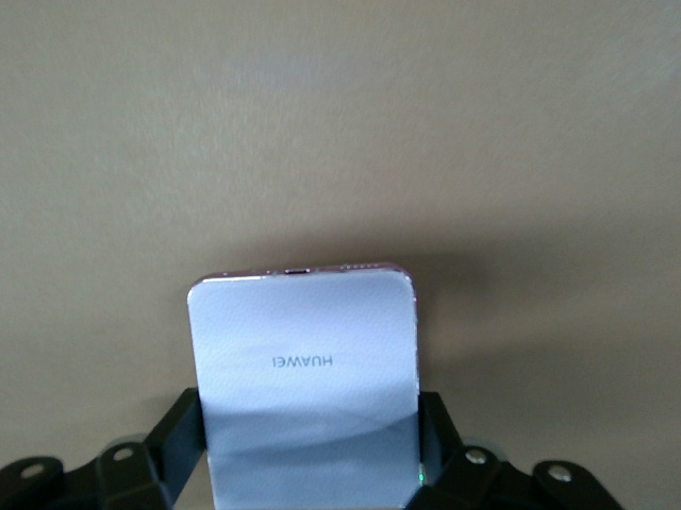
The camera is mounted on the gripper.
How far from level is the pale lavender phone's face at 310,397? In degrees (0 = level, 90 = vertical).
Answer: 2°
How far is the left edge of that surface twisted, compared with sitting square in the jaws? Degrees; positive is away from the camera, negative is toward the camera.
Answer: 2
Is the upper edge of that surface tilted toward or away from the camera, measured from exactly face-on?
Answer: toward the camera
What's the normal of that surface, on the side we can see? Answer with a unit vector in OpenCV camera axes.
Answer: [-0.03, 0.11, -0.99]
